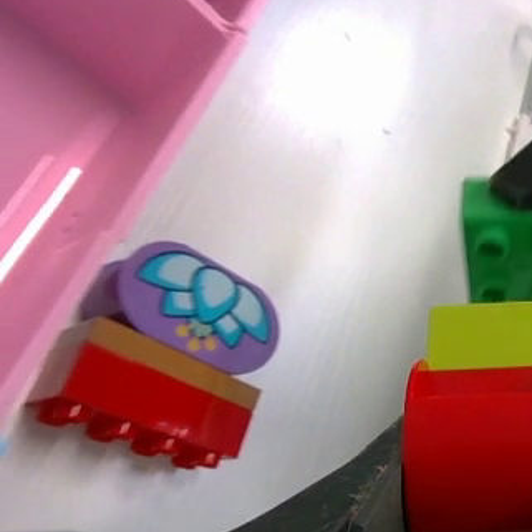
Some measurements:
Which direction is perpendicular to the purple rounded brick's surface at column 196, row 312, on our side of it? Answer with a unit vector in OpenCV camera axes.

x=0.55, y=-0.23, z=-0.80

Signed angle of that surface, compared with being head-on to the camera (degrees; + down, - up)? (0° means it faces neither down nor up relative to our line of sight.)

-12

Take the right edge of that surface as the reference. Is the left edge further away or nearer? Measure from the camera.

Nearer

